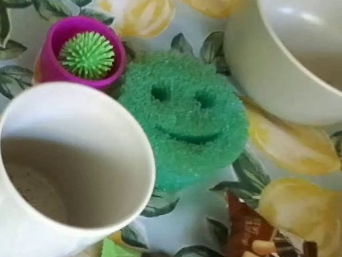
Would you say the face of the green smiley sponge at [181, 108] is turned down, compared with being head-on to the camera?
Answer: no
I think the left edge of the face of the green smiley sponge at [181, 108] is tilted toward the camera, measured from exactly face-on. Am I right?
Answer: yes
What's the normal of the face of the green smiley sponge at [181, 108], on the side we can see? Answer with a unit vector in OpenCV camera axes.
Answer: [0.56, -0.48, -0.68]
